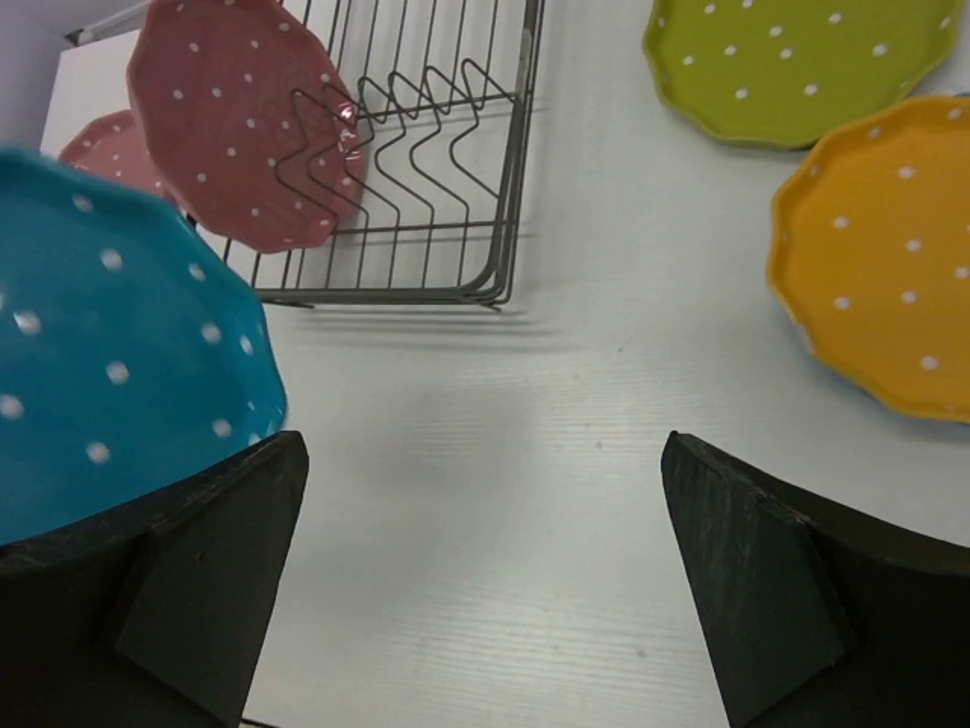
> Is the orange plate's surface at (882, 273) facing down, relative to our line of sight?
No.
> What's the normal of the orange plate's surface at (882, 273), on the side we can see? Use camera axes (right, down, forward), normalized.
x=-0.24, y=-0.25, z=-0.94
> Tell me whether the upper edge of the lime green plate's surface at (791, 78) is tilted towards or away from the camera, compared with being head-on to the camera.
Away.
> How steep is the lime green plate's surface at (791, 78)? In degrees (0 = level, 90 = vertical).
1°.
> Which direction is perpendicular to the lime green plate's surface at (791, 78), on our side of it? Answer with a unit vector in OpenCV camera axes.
x=-0.37, y=-0.22, z=-0.90
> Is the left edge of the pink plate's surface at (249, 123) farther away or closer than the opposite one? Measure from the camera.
Closer.
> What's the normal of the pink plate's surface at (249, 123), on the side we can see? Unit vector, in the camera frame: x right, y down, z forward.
x=0.79, y=0.01, z=-0.61
